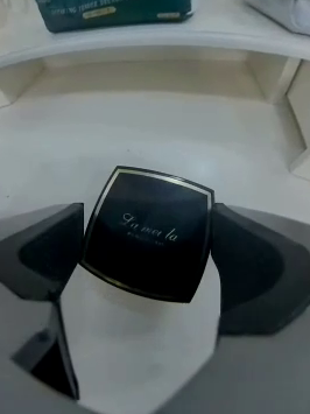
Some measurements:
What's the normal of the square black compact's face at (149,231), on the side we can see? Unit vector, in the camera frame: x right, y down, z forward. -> x=-0.02, y=-0.07, z=-1.00
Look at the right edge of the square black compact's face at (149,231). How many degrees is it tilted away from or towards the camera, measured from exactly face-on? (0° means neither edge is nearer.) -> 3 degrees towards
